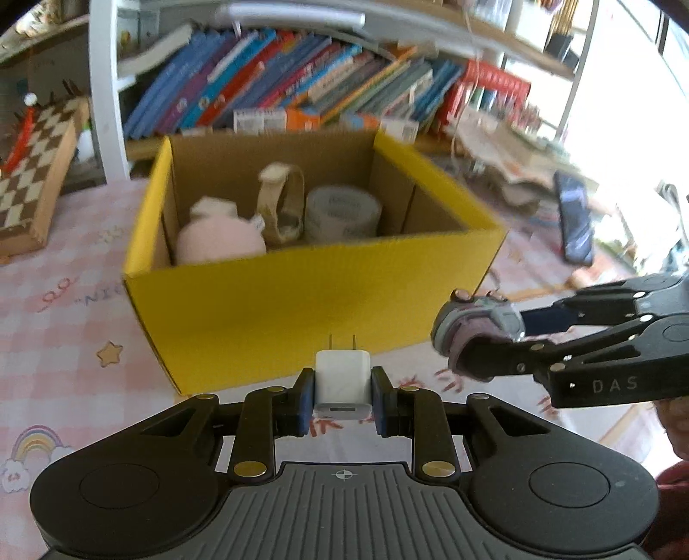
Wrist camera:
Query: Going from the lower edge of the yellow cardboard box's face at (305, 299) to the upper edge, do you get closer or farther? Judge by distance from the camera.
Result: closer
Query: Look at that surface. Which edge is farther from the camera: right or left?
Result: the right edge
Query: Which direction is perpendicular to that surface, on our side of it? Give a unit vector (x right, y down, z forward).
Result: (0.35, 0.67, -0.65)
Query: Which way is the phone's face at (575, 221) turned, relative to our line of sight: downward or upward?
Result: upward
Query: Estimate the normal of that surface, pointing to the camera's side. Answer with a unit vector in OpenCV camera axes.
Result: (0.05, -0.11, -0.99)
